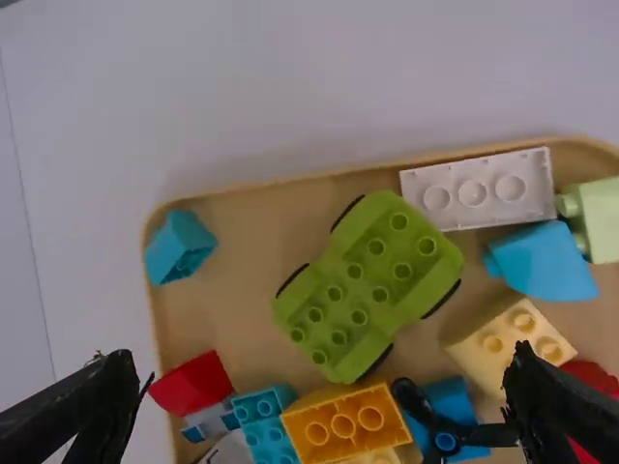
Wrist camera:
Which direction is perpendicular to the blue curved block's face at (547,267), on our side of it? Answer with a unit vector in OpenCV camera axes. [-0.37, 0.08, -0.93]
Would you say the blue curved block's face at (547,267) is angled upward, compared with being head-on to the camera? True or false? False.
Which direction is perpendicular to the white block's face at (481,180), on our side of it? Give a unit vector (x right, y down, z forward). [-0.37, 0.08, -0.93]
